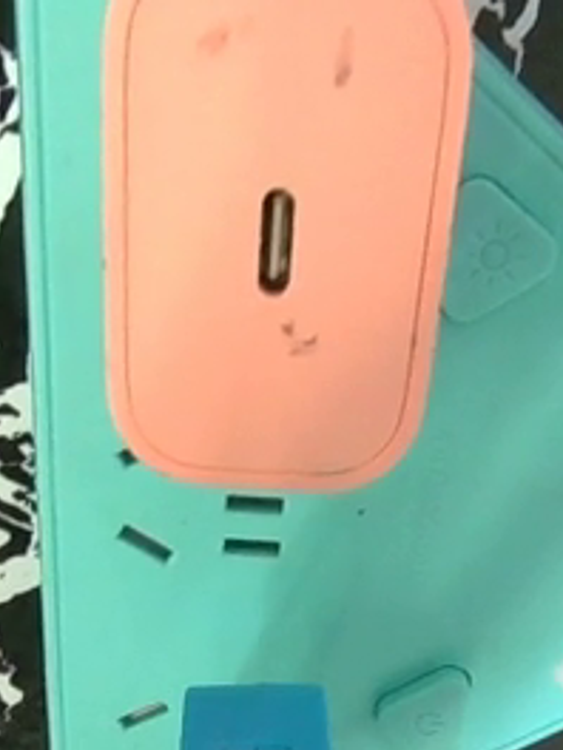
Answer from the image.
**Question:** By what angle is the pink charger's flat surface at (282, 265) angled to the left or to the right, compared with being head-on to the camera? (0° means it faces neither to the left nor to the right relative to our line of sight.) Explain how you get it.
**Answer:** Normal (right, down, forward): [0.01, 0.30, -0.95]
Result: 0 degrees

